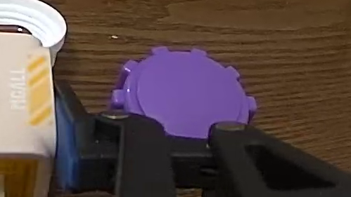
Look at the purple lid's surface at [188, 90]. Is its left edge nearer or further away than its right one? Nearer.
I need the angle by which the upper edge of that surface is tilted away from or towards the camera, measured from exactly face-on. Away by 41°.
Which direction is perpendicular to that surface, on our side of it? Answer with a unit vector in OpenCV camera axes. (0.24, -0.62, -0.74)
